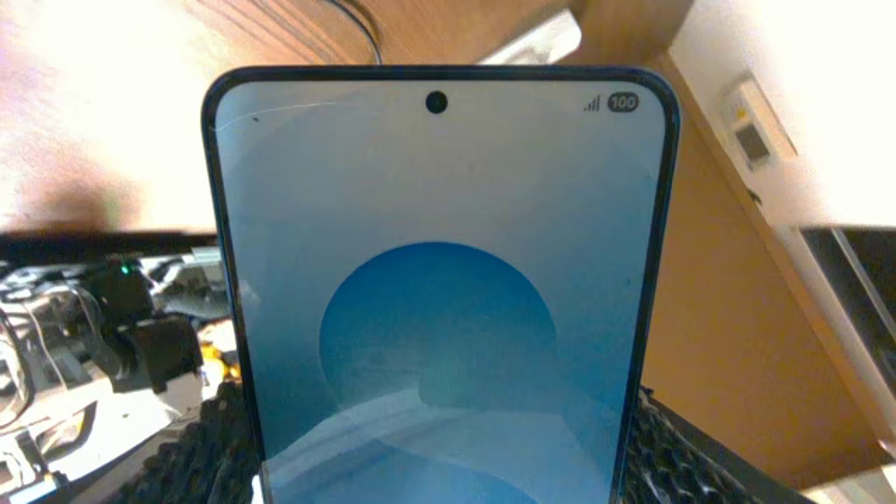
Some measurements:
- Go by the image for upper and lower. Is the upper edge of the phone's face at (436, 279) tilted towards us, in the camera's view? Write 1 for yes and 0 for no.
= 1
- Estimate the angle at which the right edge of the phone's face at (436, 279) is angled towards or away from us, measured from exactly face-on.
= 5 deg towards
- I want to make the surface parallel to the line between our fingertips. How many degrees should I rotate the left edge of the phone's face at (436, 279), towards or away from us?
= turn it 3 deg towards us
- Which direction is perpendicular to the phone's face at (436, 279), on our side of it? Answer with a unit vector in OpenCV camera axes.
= [-0.05, 0.27, -0.96]
